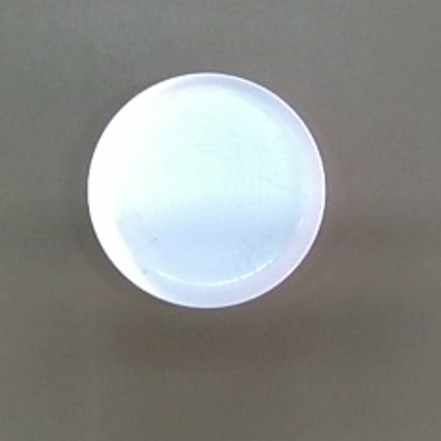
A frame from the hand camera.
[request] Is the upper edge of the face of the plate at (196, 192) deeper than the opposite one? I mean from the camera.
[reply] No.
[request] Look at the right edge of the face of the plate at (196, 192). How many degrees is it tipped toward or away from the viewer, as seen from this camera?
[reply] 0°.
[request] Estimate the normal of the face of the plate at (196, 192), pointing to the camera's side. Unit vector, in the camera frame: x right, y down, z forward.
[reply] (0.03, 0.19, -0.98)
